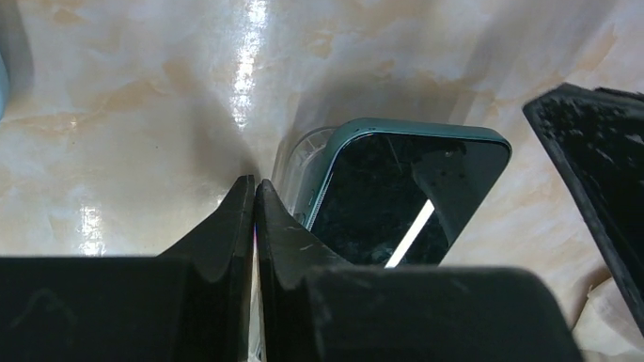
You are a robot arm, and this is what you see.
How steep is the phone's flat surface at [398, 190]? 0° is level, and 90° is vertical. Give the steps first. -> Normal (right, down, forward): x=0.32, y=0.59, z=-0.74
Up: x=0.43, y=0.59, z=-0.68
Result: 7°
